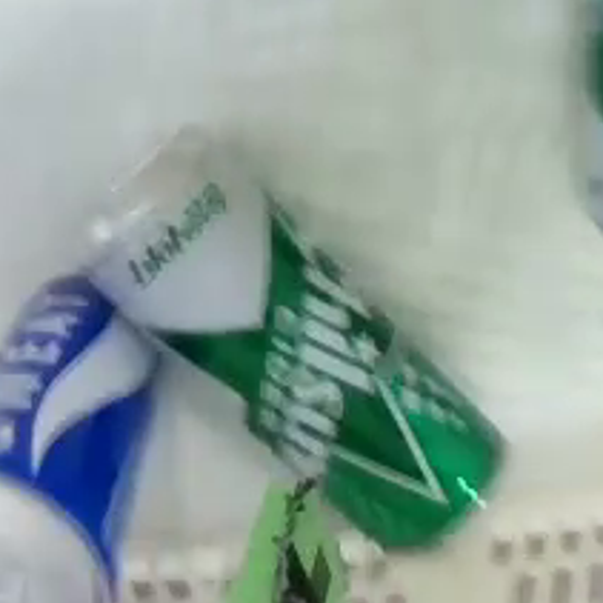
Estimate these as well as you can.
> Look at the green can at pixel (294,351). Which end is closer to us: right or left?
the left end
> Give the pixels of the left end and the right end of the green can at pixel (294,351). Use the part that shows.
(127,178) and (469,517)
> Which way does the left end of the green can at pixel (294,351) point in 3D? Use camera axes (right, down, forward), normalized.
x=-0.68, y=-0.69, z=-0.26
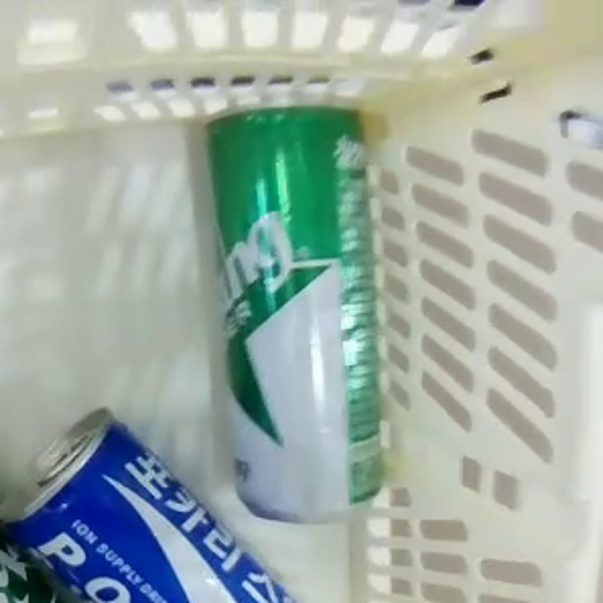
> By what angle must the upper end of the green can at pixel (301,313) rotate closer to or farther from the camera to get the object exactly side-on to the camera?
turn it 4 deg farther from the camera
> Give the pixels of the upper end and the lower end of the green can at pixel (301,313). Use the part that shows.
(282,106) and (311,521)
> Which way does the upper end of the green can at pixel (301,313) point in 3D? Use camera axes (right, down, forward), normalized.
x=-0.06, y=-1.00, z=-0.05
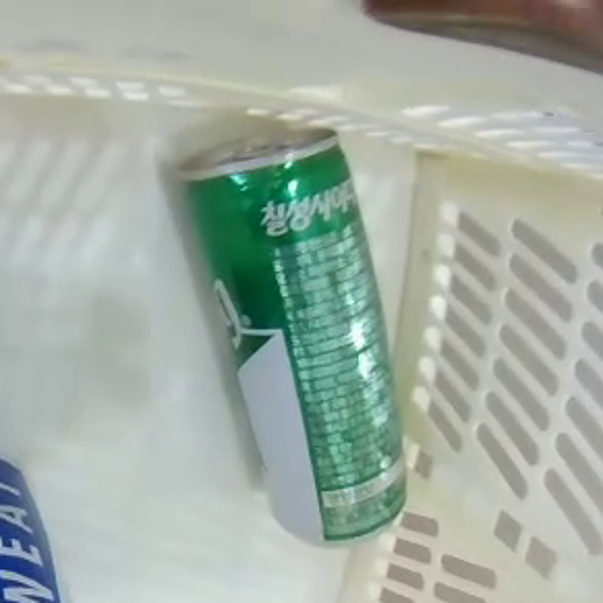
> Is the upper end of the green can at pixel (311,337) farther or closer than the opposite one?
closer
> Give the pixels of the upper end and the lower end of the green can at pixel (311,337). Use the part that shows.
(254,138) and (351,540)
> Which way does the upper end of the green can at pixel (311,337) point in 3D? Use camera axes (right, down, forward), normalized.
x=-0.23, y=-0.92, z=-0.31
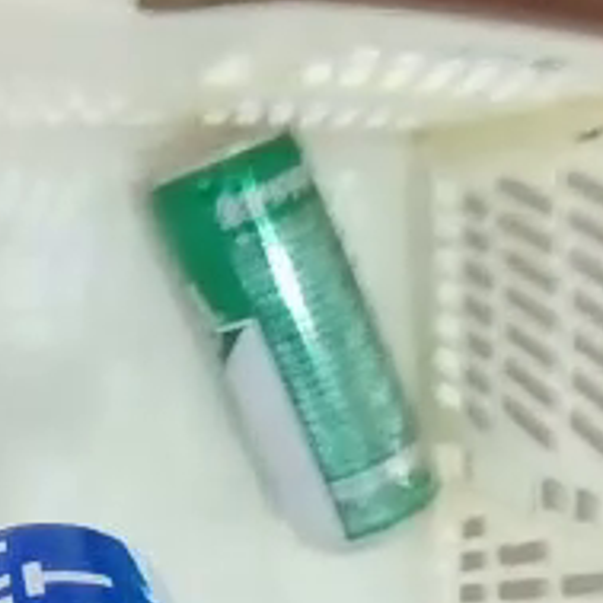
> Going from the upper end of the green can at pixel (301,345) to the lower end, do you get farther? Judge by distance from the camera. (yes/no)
yes
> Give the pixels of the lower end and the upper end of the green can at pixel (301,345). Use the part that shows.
(376,538) and (219,156)
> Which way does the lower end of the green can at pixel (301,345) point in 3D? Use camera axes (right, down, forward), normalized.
x=0.37, y=0.92, z=0.13
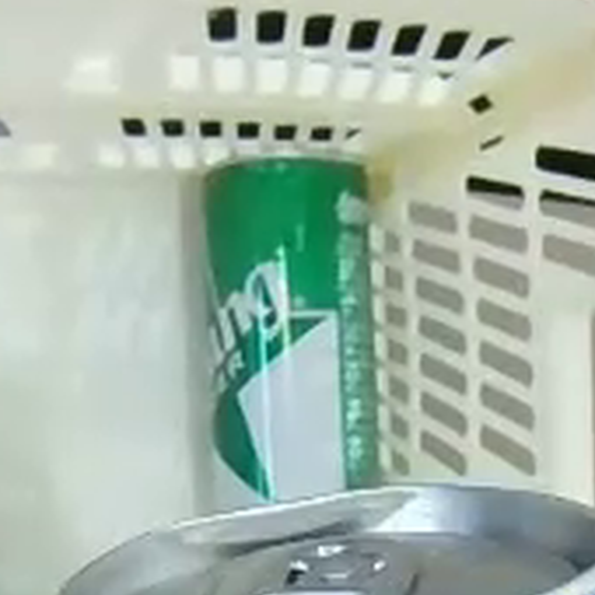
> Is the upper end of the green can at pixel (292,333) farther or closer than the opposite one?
farther
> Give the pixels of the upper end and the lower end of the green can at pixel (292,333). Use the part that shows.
(287,159) and (297,507)
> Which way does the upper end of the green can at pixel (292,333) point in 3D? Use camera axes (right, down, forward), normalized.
x=-0.03, y=-0.98, z=0.17
